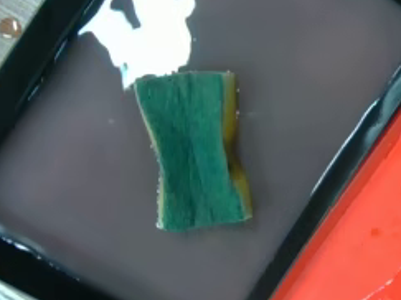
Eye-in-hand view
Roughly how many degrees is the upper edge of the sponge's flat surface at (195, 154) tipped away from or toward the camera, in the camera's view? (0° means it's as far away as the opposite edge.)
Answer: toward by 3°
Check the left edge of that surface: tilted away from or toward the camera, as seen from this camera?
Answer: away
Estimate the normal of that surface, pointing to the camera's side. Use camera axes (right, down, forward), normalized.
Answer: (-0.14, 0.05, -0.99)
